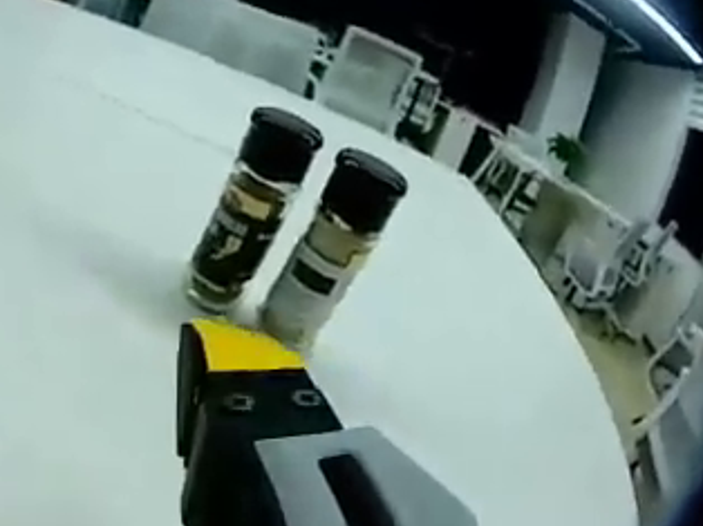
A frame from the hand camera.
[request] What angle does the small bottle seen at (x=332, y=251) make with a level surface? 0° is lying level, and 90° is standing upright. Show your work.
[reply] Ends: upper (x=381, y=161); lower (x=274, y=335)
Axis, lower to upper (right, down, forward): x=0.52, y=-0.79, z=-0.32
Up: x=0.49, y=-0.79, z=-0.38
Result: 86 degrees
